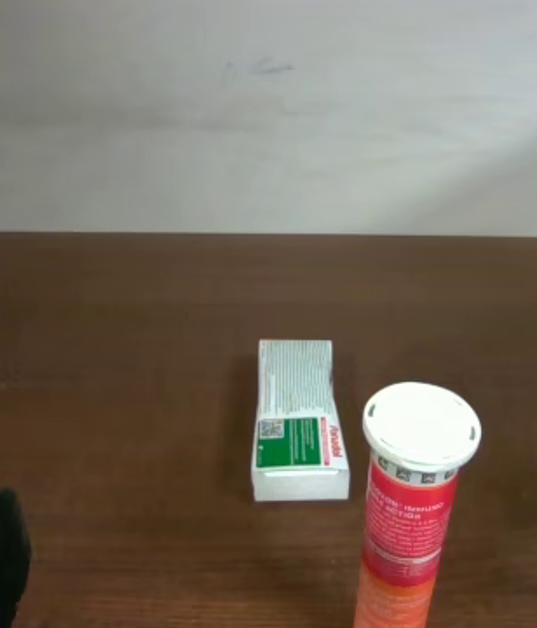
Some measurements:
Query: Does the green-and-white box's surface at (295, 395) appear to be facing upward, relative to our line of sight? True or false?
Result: True
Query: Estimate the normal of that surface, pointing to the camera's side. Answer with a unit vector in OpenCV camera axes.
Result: (-0.03, -0.85, -0.52)
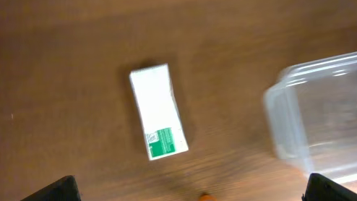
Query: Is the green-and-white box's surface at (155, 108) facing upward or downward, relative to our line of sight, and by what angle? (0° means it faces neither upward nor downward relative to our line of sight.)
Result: Up by 5°
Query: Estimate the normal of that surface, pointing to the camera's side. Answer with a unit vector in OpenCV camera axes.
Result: (-0.04, -0.13, -0.99)
